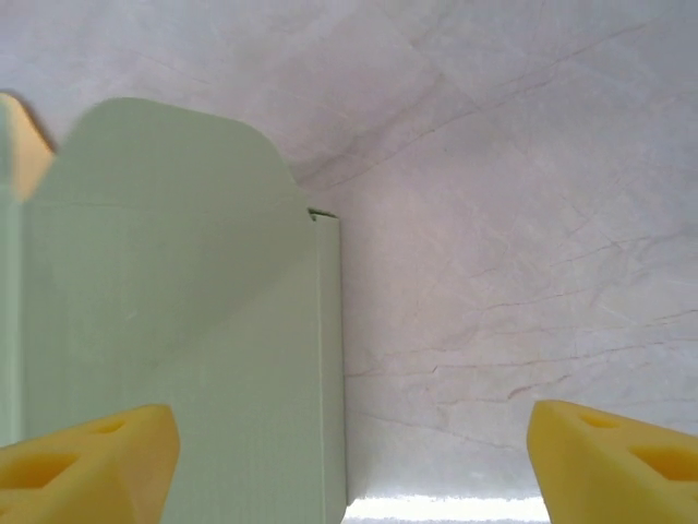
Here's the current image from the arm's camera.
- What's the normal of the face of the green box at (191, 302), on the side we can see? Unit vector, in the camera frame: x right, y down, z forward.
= [0.70, -0.03, -0.72]
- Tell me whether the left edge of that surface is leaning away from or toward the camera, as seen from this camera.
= Toward
